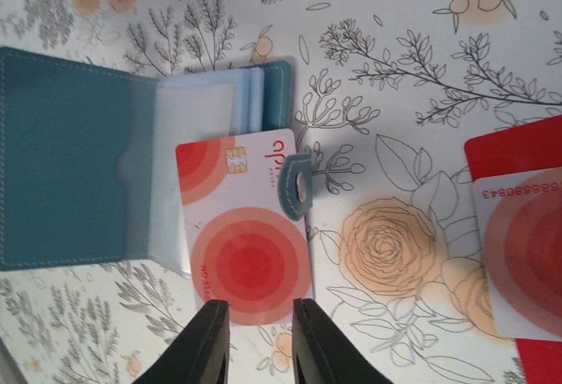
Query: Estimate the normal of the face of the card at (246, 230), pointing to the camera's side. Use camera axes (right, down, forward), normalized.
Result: x=-0.12, y=0.03, z=-0.99
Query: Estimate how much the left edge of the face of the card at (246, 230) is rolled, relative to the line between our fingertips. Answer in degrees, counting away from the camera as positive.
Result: 8
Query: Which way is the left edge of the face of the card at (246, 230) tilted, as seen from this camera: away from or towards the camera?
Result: away
